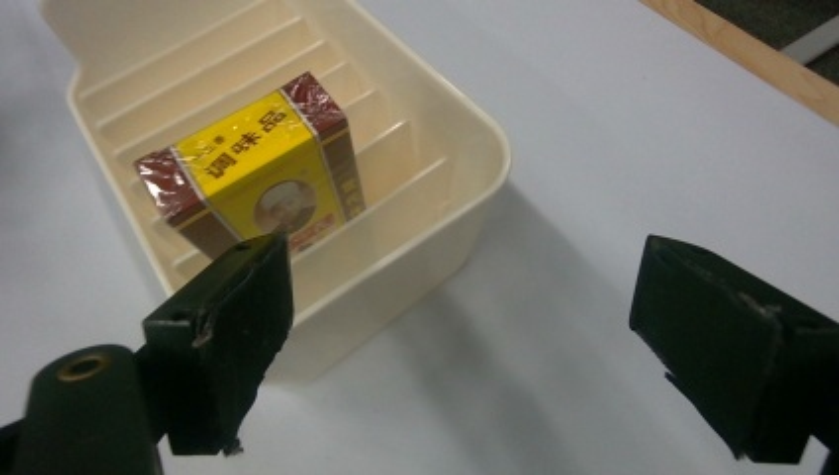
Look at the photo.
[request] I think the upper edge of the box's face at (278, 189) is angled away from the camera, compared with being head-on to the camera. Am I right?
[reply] No
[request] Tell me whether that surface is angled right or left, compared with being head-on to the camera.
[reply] Right
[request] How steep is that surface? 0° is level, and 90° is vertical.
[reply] 89 degrees
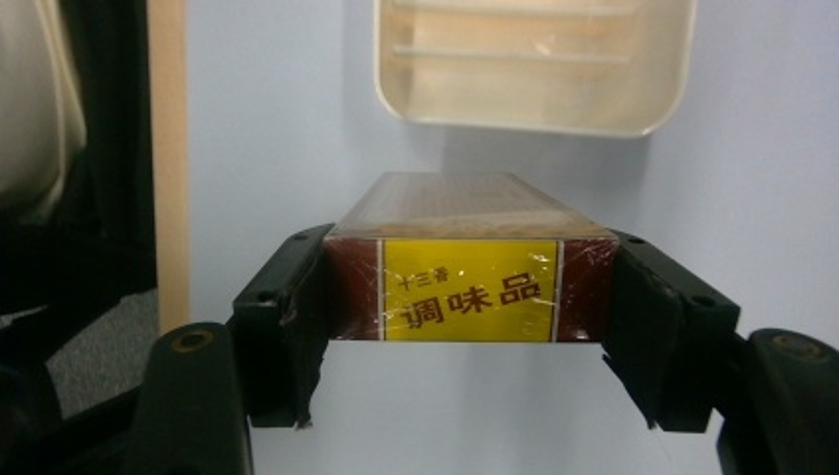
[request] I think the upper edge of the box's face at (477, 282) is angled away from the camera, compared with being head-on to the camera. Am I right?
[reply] No
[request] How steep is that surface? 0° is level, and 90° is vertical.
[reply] 5 degrees
